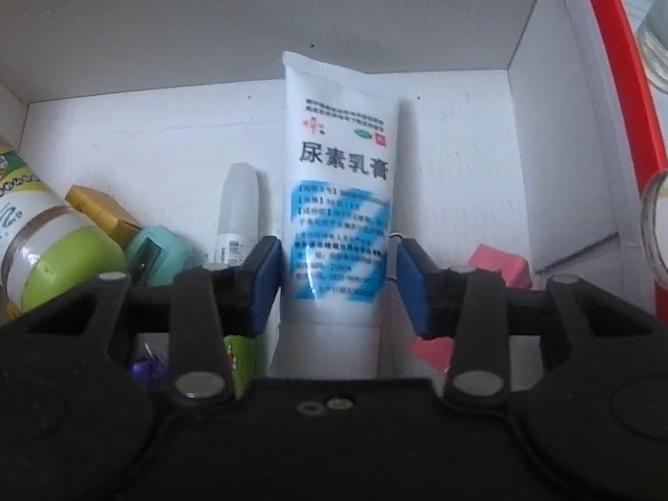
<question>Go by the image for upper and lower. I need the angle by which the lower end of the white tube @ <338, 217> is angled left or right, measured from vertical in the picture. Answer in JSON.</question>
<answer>{"direction": "left", "degrees": 3}</answer>
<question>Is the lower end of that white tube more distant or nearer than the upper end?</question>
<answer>Nearer.</answer>
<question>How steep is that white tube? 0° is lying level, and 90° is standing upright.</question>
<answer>0°.</answer>
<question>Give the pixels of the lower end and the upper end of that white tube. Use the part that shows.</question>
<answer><329, 379> and <348, 54></answer>
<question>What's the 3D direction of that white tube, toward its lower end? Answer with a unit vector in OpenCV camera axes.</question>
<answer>(-0.06, 0.99, -0.15)</answer>
